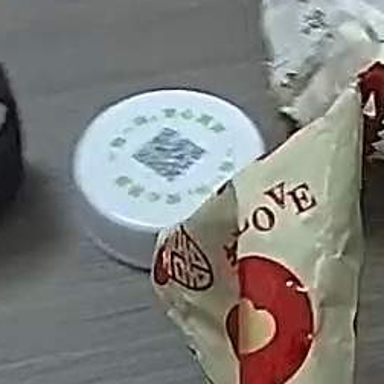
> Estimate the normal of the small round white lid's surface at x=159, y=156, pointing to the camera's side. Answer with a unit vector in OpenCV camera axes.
[-0.04, -0.63, -0.78]
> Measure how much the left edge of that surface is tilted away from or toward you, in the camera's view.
away by 5 degrees
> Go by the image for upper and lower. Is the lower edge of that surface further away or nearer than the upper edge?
nearer
